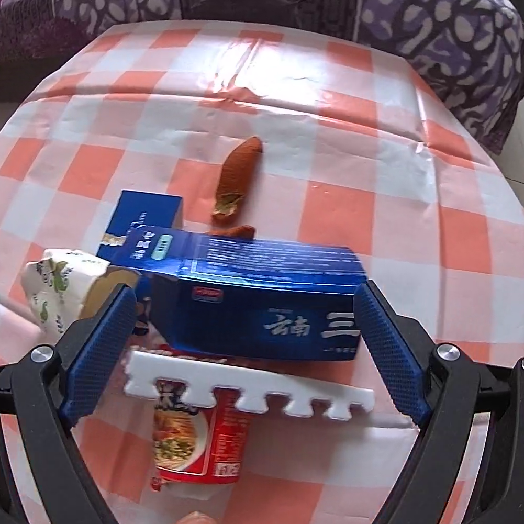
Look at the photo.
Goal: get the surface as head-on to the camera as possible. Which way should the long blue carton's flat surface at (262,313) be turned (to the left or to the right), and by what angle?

turn it 9° to the left

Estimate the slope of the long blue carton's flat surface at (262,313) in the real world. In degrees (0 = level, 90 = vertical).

25°

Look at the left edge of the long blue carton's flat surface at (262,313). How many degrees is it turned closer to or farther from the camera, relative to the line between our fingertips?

5° closer to the camera

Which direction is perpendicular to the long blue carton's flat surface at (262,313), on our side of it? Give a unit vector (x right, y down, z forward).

x=0.15, y=0.07, z=-0.99

